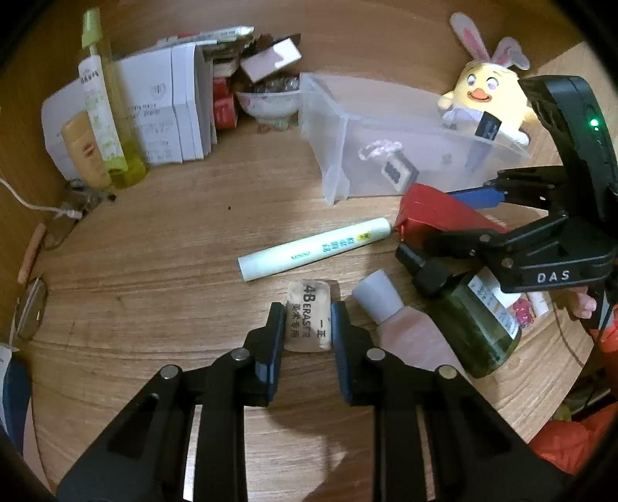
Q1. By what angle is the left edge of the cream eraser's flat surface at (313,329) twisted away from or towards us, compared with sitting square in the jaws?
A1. 0°.

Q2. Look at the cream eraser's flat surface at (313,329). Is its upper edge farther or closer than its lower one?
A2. Farther.

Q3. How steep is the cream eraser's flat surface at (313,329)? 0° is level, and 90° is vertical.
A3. 2°.

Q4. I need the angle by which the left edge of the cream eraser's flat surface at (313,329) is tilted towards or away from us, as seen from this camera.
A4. Towards by 3°.

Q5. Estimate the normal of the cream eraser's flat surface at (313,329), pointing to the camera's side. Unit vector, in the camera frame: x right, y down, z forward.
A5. x=0.02, y=-0.60, z=-0.80

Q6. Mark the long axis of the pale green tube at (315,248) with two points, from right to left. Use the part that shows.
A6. (391,224) and (240,272)

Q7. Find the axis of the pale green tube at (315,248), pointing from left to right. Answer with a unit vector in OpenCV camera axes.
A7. x=0.91, y=-0.30, z=0.28

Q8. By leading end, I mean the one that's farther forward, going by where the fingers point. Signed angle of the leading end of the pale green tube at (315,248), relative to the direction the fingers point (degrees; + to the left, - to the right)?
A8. -70

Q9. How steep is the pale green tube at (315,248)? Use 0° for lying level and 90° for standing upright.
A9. 0°.

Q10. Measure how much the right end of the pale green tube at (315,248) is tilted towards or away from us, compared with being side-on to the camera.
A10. Away by 20°.

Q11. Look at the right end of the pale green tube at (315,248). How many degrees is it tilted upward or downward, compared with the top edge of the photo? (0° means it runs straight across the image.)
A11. Up by 18°.

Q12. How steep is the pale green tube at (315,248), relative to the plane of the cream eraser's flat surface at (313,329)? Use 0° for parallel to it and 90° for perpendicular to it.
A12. 1°.

